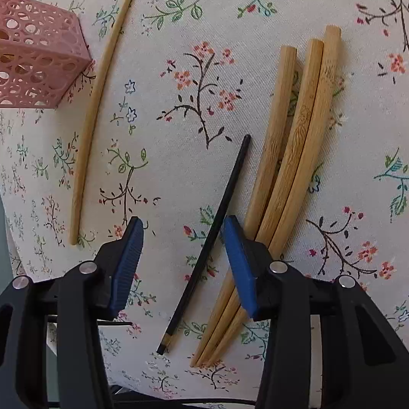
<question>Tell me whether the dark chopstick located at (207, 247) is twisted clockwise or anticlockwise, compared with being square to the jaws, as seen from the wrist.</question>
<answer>clockwise</answer>
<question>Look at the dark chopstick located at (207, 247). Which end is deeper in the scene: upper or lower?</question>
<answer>lower</answer>
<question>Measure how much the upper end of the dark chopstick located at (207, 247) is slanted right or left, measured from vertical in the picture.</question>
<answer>right by 22°</answer>
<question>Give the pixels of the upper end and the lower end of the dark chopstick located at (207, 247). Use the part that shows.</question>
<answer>(248, 134) and (159, 354)</answer>
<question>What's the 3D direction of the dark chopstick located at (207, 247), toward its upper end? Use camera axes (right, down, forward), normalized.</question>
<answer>x=0.29, y=-0.87, z=-0.40</answer>
